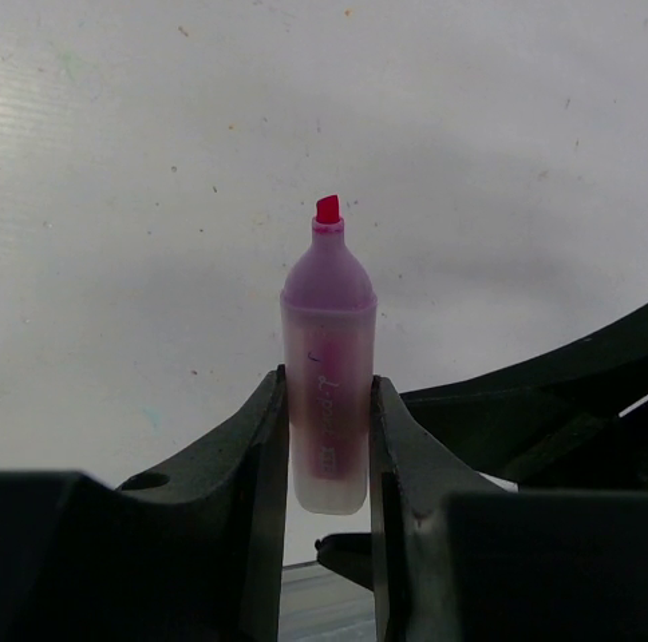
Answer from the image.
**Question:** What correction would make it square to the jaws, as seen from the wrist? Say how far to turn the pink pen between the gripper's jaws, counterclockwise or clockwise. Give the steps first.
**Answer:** Ends: upper (331,197); lower (327,514)
Axis, lower to upper (right, down, forward): [0.00, -0.86, -0.51]
Fingers: [0.05, -0.77, 0.64]
Result: Turn it counterclockwise by 2°.

